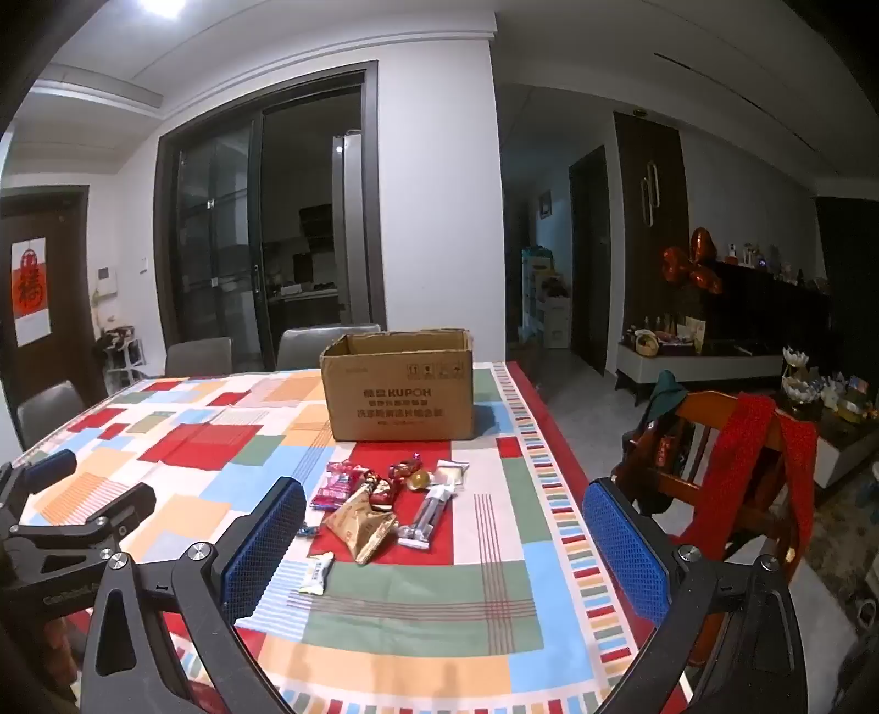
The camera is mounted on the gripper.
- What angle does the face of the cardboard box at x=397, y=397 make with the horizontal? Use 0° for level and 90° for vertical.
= 87°
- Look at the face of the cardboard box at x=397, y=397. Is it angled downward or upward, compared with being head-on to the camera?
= down
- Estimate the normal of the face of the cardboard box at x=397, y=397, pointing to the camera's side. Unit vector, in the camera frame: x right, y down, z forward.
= (-0.04, 0.31, -0.95)
